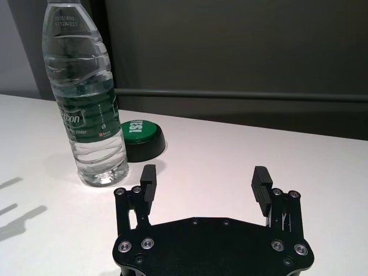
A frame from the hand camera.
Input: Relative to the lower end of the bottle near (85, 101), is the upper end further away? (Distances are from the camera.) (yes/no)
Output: no
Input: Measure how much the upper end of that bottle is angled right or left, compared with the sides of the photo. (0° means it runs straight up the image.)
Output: 14 deg left
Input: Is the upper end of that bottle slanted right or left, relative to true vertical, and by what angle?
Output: 0 deg
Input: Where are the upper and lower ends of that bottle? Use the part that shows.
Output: (61, 0) and (106, 186)
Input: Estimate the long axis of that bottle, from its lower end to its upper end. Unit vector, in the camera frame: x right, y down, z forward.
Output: (-0.03, -0.88, -0.47)
